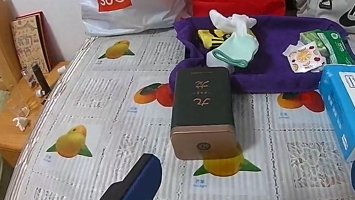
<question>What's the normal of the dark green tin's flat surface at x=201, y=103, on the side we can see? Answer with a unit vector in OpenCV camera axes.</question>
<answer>[-0.13, -0.68, -0.72]</answer>
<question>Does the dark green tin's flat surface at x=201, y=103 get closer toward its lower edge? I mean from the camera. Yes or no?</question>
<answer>Yes.</answer>
